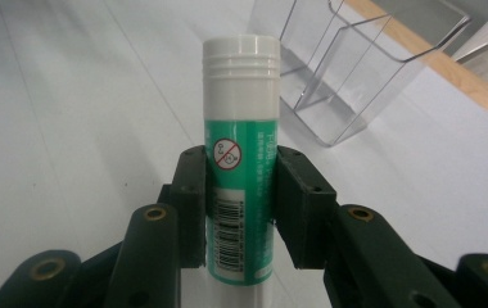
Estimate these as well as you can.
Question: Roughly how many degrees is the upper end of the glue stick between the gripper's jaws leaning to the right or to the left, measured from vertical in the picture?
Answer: right by 2°

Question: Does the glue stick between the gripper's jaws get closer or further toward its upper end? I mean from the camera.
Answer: closer

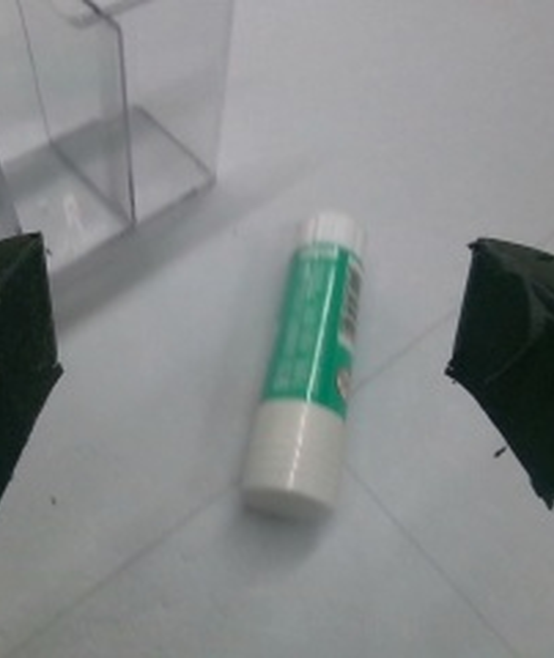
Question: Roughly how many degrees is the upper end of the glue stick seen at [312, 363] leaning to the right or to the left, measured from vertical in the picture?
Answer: right by 10°

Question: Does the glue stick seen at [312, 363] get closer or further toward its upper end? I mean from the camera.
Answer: further

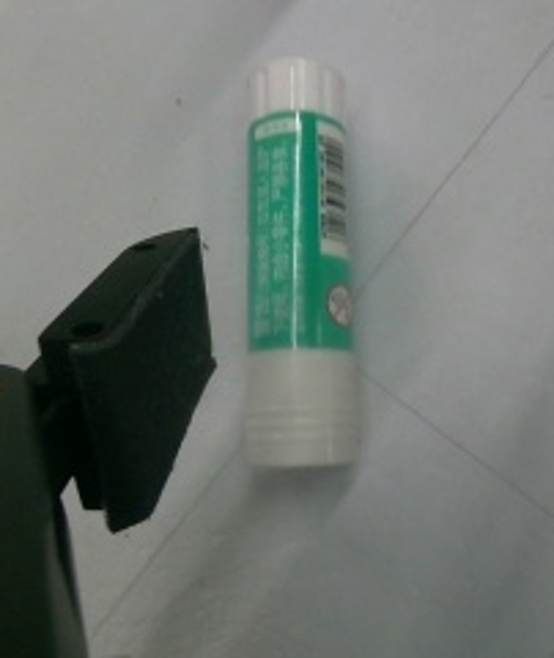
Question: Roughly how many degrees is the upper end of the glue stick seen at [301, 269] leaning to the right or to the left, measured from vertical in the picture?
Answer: left by 2°

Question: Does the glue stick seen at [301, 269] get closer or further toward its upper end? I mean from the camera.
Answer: further

